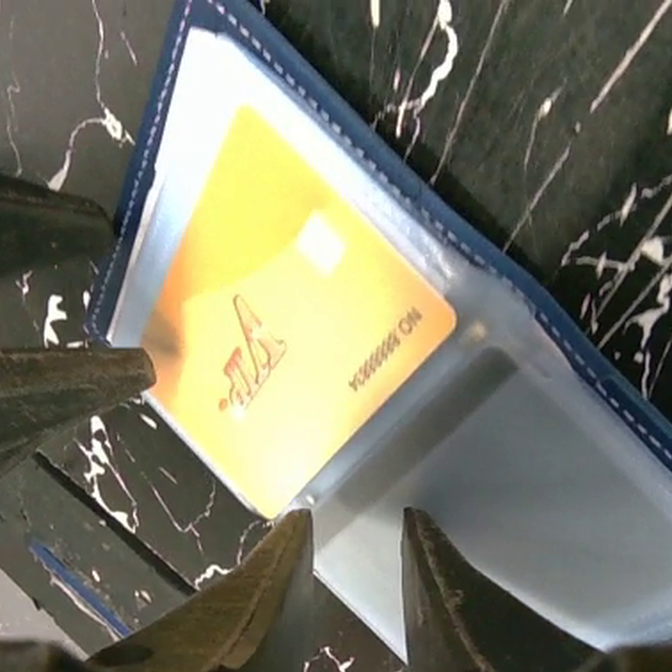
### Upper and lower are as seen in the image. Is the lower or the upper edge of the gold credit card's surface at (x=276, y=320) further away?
lower

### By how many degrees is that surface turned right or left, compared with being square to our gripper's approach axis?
left by 35 degrees

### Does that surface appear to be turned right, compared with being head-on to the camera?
no

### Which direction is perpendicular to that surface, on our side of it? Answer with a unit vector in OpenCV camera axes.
(-0.59, 0.36, -0.72)

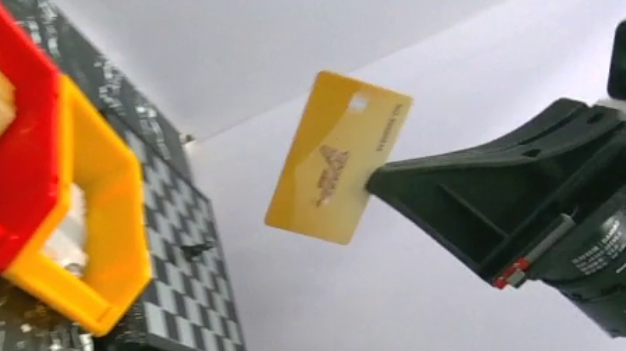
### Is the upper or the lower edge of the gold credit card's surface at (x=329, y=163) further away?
lower

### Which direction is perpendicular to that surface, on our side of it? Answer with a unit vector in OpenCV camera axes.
(0.24, 0.23, -0.94)

